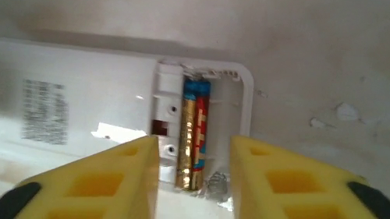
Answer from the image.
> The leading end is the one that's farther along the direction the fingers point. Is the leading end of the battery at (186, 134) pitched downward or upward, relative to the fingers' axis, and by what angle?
65° upward
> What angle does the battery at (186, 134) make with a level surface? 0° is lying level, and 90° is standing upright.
0°
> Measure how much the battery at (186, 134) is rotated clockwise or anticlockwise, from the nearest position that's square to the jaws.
4° clockwise
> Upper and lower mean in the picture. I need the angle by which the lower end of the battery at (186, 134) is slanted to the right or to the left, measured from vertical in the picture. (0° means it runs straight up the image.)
4° to the left
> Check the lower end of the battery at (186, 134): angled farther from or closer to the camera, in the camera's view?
farther from the camera
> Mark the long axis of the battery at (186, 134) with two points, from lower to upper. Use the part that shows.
(183, 189) and (190, 84)
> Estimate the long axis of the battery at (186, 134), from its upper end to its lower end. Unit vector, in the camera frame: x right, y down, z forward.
[-0.07, 0.97, 0.25]
